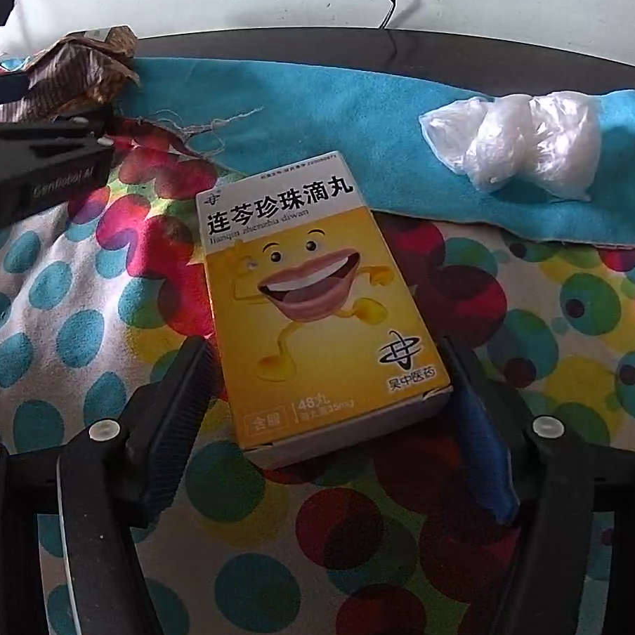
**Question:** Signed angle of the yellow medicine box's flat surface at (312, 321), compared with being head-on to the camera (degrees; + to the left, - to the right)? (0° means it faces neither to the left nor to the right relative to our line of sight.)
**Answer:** 8

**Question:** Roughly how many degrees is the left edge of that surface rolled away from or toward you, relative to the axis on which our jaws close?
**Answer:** Away from me by 6 degrees

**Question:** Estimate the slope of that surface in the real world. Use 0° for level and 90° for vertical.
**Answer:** 2 degrees

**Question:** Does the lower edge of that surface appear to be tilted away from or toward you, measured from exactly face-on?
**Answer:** Toward me

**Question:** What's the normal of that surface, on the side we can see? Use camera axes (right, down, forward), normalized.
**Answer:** x=-0.11, y=-0.43, z=-0.89

